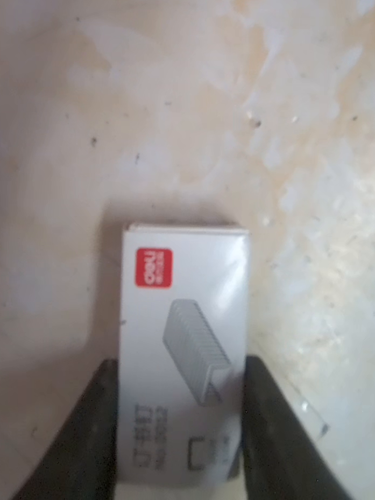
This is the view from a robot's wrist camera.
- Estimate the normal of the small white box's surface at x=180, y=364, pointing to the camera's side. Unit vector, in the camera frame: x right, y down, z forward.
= [0.05, 0.19, -0.98]
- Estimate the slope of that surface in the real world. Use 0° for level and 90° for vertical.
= 1 degree
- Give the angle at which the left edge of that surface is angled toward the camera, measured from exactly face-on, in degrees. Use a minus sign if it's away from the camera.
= 2
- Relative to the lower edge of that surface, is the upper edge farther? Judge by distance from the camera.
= no
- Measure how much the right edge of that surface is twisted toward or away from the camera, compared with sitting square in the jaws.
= 1 degree away
